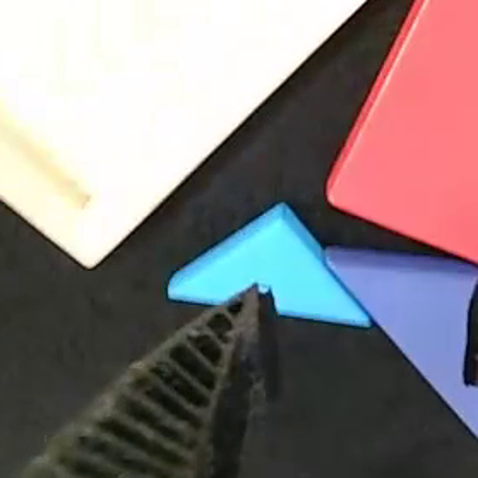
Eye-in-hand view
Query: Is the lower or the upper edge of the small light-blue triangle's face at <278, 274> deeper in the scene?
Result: The lower edge.
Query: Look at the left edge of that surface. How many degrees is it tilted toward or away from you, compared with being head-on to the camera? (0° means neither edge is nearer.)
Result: 4° away from me.
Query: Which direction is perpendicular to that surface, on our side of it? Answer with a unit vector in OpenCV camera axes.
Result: x=-0.10, y=0.53, z=-0.84
